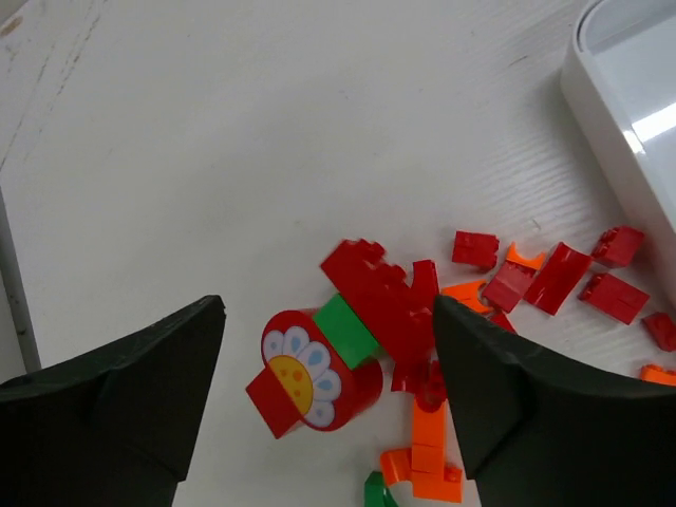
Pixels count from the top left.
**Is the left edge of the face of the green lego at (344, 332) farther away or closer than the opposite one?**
farther away

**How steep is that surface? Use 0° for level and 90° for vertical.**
7°

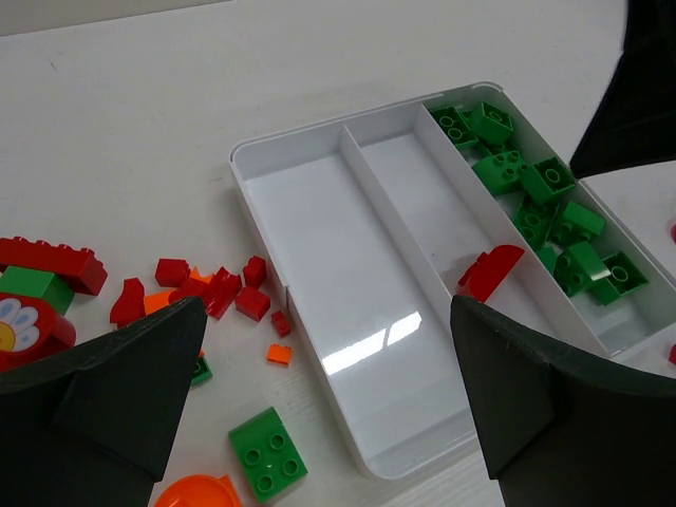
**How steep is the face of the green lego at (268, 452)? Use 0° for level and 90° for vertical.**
1°

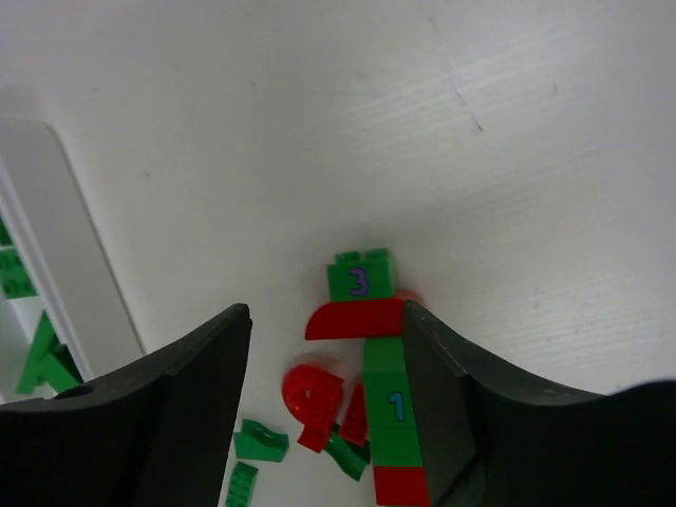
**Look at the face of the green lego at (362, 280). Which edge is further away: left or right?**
left

